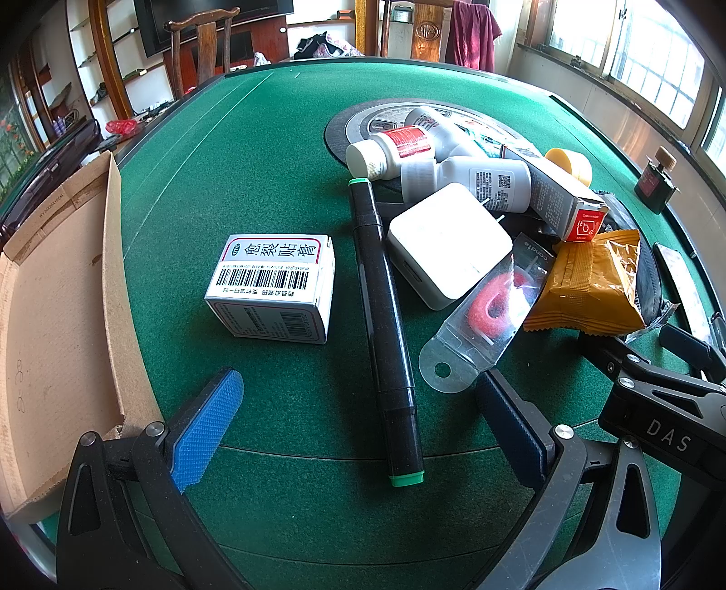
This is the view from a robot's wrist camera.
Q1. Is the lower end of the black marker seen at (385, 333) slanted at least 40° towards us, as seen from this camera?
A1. No.

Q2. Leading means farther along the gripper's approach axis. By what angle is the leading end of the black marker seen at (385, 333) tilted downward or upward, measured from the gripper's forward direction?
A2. Up by 50°.

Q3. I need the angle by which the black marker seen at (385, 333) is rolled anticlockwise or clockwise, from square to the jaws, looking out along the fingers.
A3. Anticlockwise by 10°.

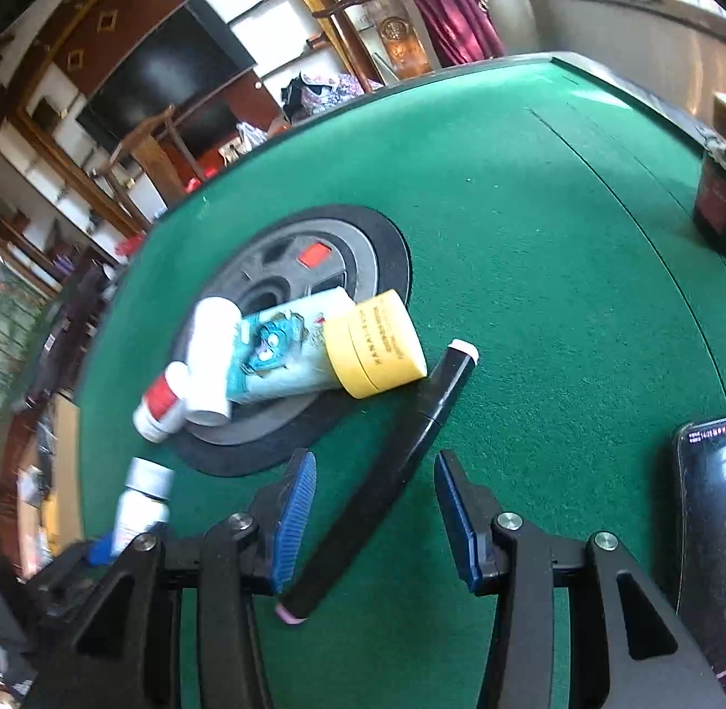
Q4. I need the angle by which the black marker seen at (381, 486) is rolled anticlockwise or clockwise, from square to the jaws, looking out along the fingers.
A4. Clockwise by 34°.

